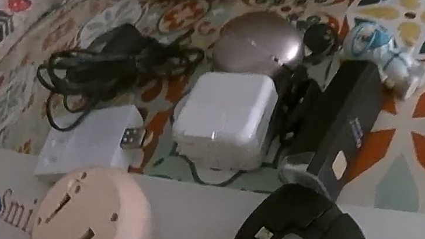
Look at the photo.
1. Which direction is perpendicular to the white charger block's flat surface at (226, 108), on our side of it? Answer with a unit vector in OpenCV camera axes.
(-0.29, -0.62, -0.73)
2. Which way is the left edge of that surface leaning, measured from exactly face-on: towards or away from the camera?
away from the camera
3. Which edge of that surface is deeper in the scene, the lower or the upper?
the upper edge
